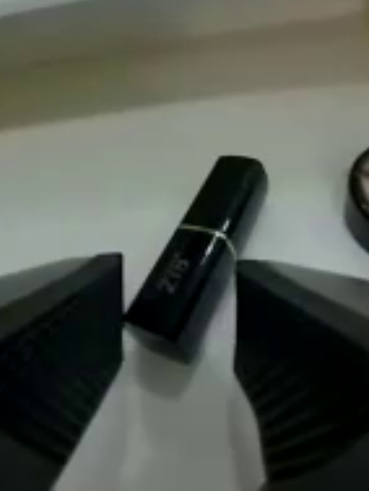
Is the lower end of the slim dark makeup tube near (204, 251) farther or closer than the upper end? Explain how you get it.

Ends: lower (153, 349); upper (248, 157)
Axis, upper to lower (right, down, forward): x=-0.44, y=0.82, z=-0.37
Result: closer

